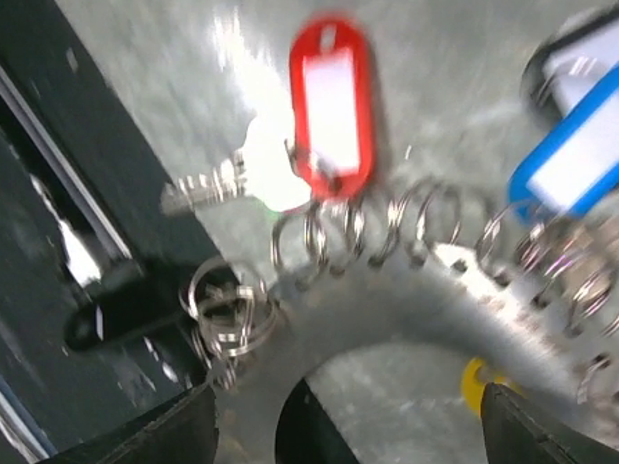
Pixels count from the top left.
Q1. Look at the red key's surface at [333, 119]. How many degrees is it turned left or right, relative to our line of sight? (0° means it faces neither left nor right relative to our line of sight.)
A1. Left by 18°.

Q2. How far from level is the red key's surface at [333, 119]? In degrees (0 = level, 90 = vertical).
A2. 8°.

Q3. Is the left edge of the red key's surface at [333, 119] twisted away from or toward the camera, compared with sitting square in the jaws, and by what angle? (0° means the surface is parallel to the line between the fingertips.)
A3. Away by 13°.

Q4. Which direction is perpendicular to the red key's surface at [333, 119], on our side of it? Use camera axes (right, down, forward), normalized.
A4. [-0.33, -0.05, -0.94]

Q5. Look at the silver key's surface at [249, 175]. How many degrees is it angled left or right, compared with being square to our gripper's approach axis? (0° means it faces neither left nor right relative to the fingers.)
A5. Left by 13°.

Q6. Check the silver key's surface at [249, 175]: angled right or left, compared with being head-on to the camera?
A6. Left.

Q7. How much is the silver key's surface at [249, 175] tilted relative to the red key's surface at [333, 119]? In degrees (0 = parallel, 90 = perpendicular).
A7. 8°.

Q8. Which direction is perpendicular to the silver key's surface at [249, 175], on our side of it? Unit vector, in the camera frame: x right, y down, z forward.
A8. [-0.30, 0.08, -0.95]

